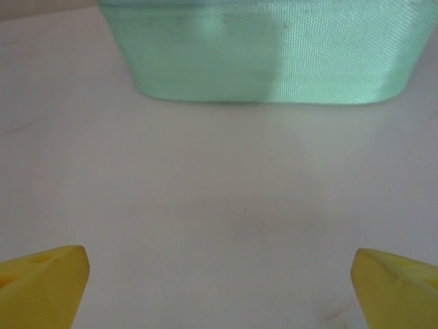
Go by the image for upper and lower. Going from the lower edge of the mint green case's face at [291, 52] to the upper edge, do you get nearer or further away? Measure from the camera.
Nearer

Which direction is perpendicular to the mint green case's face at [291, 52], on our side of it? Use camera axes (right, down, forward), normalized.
x=-0.15, y=0.83, z=-0.55

